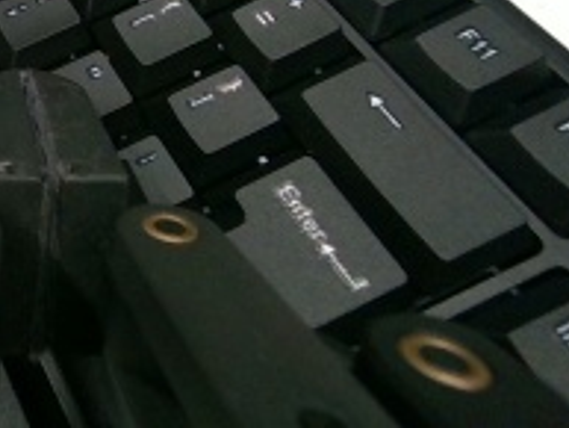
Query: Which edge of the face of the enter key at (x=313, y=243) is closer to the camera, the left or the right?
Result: Left.
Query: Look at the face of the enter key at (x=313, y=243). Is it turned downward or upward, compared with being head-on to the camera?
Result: Up.
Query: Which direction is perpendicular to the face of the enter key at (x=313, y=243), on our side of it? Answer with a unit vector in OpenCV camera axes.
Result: (0.24, -0.30, -0.92)
